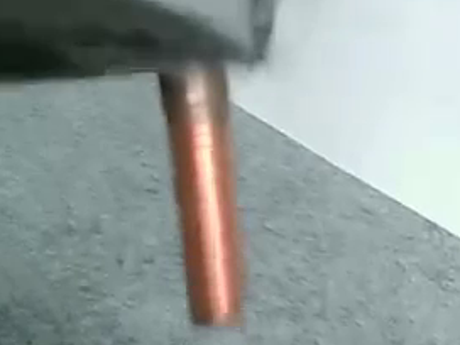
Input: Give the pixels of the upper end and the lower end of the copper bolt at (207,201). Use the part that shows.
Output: (193,66) and (219,324)
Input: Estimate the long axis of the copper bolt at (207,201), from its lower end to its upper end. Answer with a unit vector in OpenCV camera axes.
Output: x=-0.09, y=-0.97, z=0.22
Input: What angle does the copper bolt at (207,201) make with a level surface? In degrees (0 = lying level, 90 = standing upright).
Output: 49°
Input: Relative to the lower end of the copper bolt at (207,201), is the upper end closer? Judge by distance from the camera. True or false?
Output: false
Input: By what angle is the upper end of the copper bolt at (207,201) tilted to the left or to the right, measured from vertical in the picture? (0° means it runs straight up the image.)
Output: 6° left
